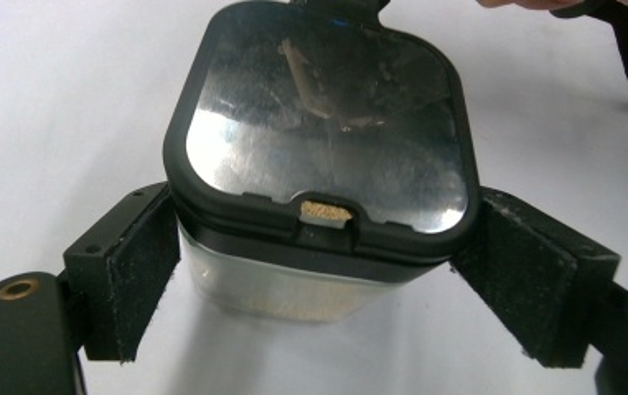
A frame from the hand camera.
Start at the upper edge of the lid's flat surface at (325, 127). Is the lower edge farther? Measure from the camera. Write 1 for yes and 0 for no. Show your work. Normal (right, down, forward): x=0.23, y=-0.45, z=-0.86
Result: 0
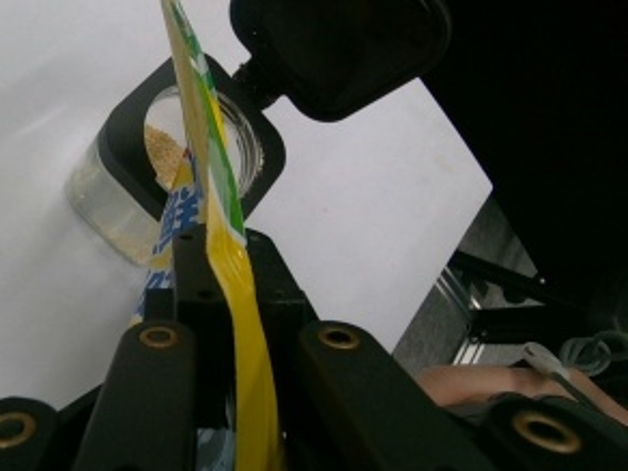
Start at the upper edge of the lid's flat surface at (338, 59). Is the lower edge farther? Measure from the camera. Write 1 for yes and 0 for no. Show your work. Normal (right, down, forward): x=-0.40, y=0.65, z=-0.64
Result: 1
